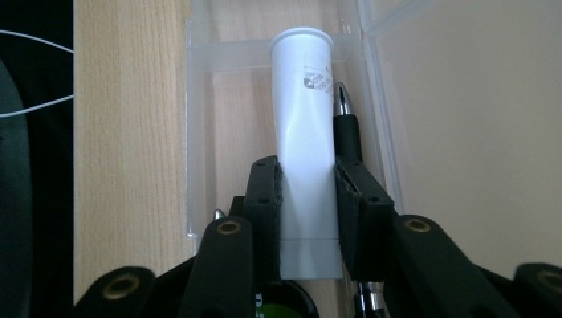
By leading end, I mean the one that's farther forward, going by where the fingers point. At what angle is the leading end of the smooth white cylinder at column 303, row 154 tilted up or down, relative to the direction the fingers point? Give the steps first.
Ends: upper column 299, row 28; lower column 308, row 279
Axis, lower to upper (right, down, forward): [-0.03, -1.00, 0.09]
Fingers: [-0.01, -0.30, 0.96]
Result: up by 68°
